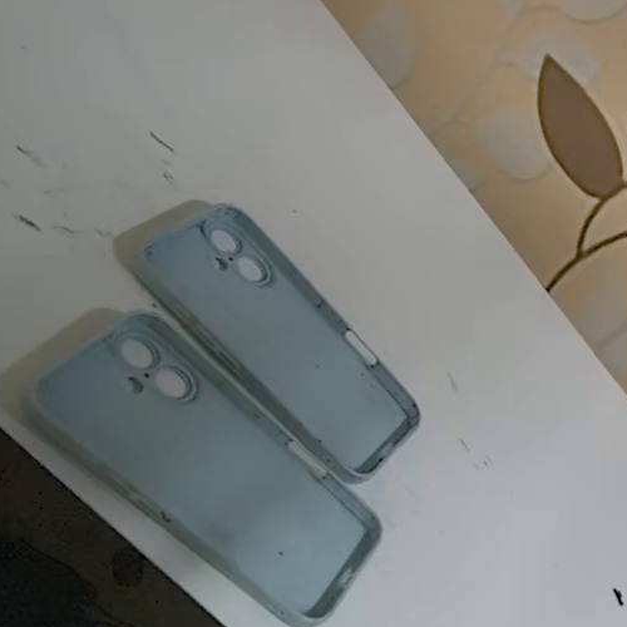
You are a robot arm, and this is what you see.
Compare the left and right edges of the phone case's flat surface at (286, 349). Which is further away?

Right

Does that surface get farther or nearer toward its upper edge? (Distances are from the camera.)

Farther

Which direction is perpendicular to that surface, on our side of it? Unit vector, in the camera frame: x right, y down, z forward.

x=0.53, y=-0.54, z=-0.65

